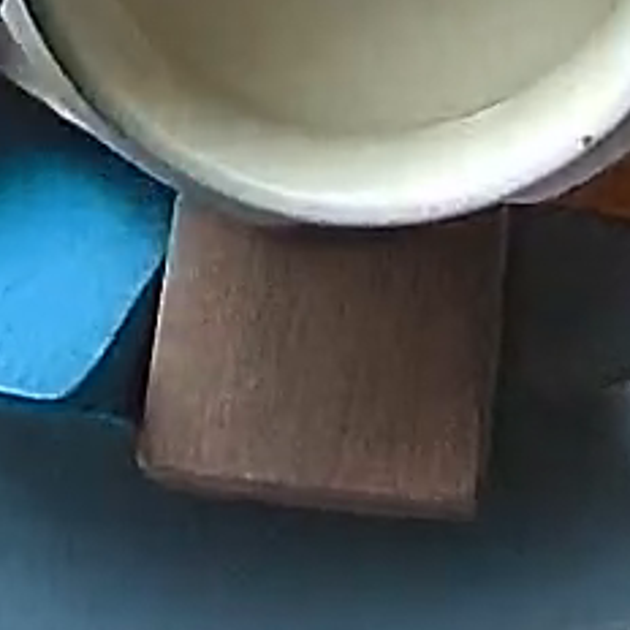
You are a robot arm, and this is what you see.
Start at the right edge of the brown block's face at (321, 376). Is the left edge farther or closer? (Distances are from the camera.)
Farther
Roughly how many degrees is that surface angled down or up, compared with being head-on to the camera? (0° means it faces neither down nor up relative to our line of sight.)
Up by 7 degrees
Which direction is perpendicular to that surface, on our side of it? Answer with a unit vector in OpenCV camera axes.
(-0.22, -0.16, -0.96)
